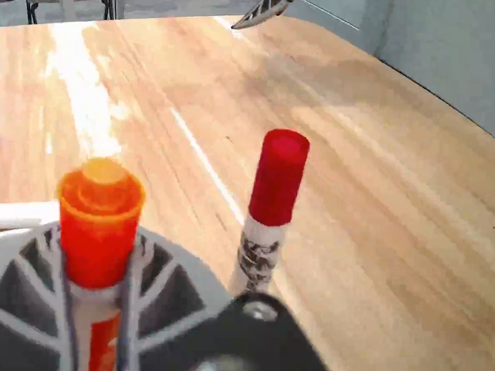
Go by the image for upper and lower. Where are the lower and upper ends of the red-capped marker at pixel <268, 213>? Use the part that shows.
<245, 299> and <289, 129>
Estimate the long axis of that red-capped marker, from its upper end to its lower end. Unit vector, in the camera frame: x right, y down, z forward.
x=-0.17, y=0.79, z=0.59
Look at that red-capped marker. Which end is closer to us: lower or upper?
upper
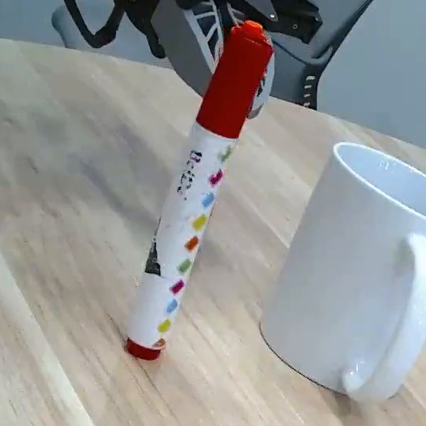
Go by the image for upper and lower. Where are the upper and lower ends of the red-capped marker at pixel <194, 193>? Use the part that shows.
<261, 25> and <141, 358>
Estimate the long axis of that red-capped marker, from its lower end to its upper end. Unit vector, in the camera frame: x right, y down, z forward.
x=0.35, y=-0.90, z=-0.26
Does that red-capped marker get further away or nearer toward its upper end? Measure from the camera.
nearer
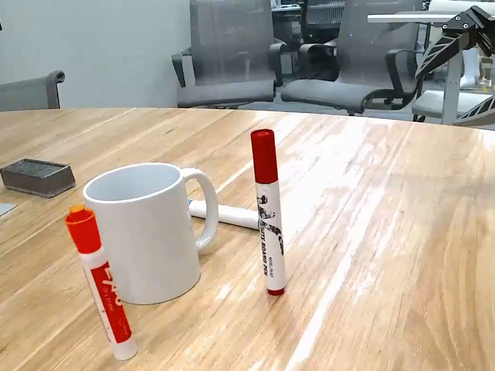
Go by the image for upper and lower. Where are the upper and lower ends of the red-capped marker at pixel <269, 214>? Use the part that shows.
<260, 129> and <277, 295>
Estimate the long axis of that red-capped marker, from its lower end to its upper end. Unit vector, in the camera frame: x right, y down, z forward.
x=-0.12, y=-0.93, z=-0.35
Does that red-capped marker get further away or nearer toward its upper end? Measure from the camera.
nearer
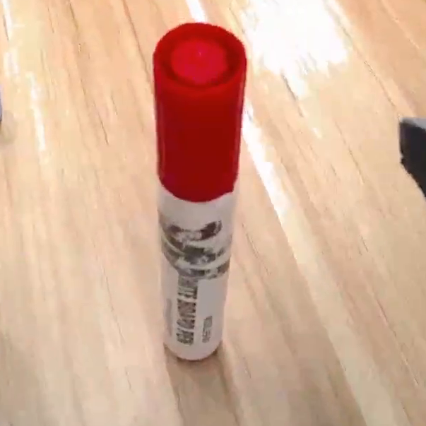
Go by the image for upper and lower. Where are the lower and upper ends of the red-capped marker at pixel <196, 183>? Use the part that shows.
<191, 359> and <201, 22>
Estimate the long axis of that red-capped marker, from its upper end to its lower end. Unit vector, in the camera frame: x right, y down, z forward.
x=-0.04, y=0.53, z=0.85
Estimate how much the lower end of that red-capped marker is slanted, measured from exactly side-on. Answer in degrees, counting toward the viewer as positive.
-60
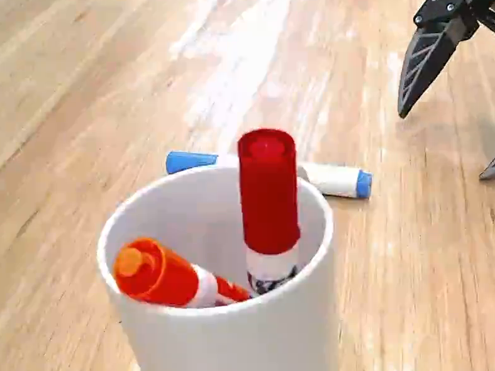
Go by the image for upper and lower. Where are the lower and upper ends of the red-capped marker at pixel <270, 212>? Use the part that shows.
<275, 294> and <264, 128>
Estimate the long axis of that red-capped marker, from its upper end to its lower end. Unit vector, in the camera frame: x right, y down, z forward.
x=0.07, y=0.68, z=0.73
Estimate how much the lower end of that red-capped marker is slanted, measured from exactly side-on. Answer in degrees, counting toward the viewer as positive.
-51
